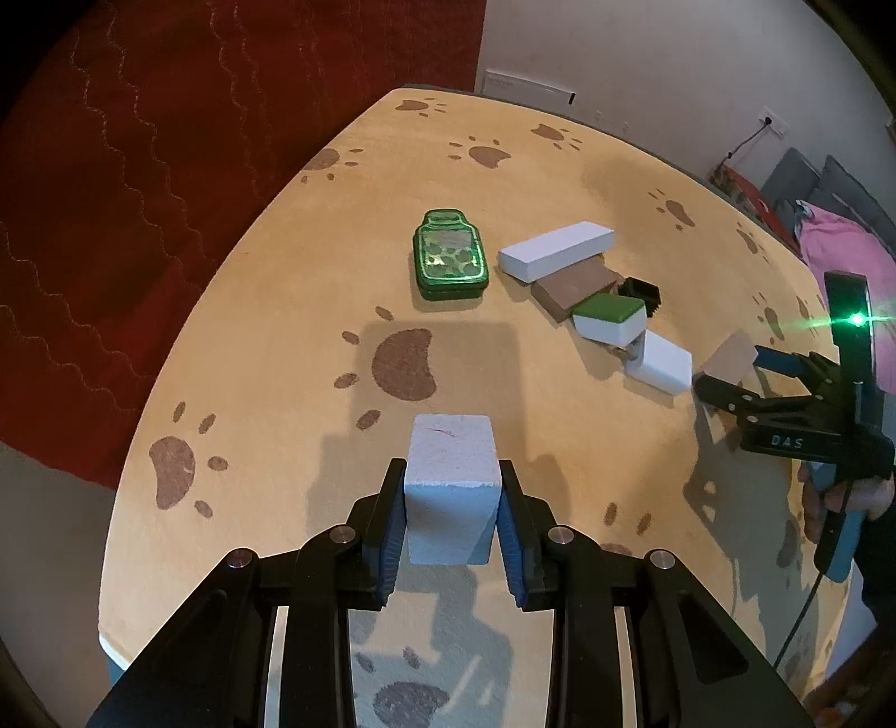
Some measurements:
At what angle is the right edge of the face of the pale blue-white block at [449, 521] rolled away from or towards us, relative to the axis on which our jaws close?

3° towards

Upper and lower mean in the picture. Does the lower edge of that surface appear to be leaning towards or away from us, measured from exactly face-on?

away

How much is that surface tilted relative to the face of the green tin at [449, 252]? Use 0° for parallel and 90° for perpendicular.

47°

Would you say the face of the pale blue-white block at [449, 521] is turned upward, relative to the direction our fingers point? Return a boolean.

false

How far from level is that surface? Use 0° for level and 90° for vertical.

49°

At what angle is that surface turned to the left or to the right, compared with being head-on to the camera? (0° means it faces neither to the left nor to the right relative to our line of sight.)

4° left

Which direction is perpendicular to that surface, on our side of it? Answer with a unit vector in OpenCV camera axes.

(-0.05, 0.41, -0.91)

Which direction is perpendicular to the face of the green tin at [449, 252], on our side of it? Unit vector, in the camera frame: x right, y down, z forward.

(0.08, -0.38, -0.92)

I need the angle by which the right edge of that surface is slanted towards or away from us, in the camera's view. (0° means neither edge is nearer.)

6° away

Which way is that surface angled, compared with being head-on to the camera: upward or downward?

up

